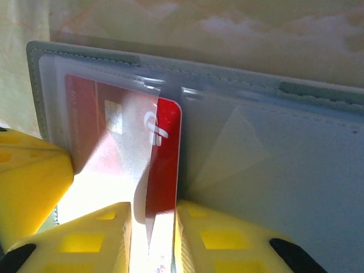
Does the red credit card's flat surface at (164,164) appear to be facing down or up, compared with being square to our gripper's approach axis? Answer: up
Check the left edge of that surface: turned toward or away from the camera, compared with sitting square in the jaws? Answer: away
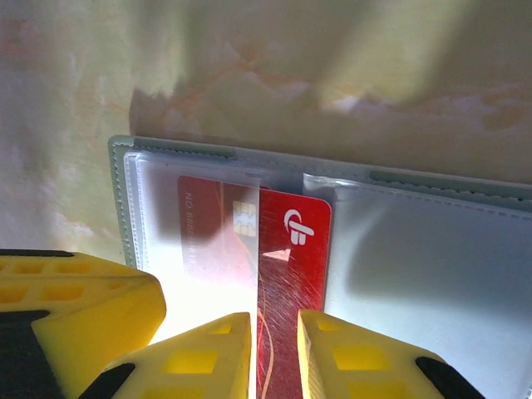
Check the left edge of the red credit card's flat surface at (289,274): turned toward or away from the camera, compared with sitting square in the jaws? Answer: away
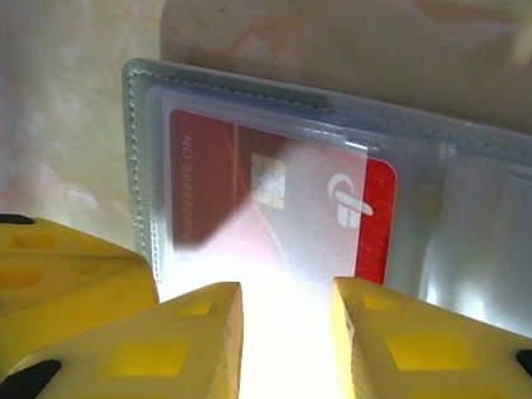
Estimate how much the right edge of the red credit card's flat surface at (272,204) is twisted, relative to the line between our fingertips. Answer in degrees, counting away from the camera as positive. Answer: -34
